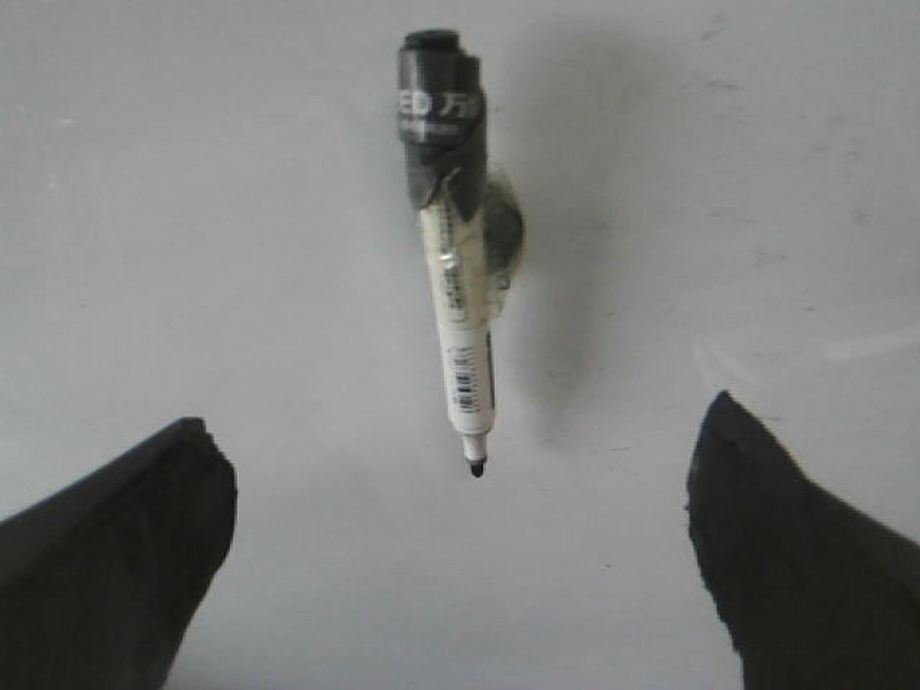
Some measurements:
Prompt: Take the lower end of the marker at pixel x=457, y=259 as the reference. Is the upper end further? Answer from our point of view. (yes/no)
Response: no

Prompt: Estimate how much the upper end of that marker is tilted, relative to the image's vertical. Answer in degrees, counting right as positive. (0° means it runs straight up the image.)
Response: -5

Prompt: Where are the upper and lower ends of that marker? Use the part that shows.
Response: x=435, y=30 and x=477, y=476

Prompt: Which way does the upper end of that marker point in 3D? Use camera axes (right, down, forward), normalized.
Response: (-0.08, -0.81, -0.58)

